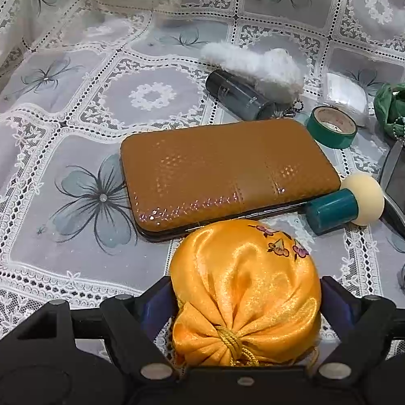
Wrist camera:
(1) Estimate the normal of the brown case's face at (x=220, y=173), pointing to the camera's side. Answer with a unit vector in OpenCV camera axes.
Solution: (0.12, -0.55, -0.83)
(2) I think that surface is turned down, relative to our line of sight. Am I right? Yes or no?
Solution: no
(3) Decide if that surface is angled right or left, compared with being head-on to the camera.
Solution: right
